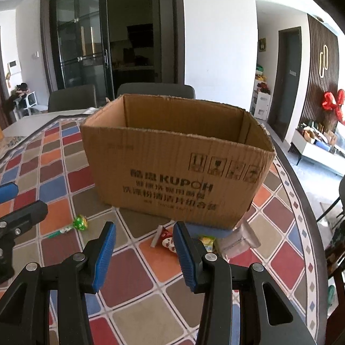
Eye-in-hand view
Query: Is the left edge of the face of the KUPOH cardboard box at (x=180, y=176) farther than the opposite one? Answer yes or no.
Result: Yes
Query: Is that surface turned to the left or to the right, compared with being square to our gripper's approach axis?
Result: To the left
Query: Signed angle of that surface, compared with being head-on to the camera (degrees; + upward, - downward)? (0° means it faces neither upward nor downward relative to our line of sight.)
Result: -42
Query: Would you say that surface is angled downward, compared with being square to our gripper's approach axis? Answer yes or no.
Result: Yes
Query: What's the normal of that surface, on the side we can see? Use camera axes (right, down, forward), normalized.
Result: x=-0.19, y=0.64, z=-0.75
